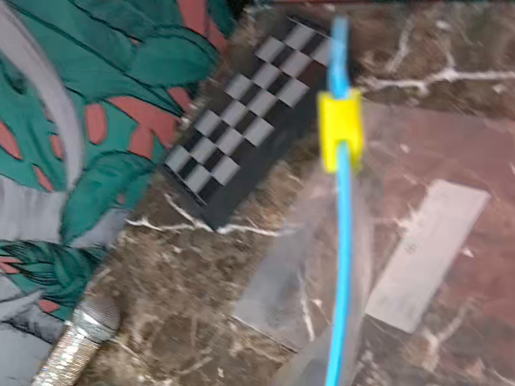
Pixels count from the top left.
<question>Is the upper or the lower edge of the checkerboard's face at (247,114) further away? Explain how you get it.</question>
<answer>Normal (right, down, forward): x=-0.46, y=-0.59, z=-0.66
Result: upper</answer>
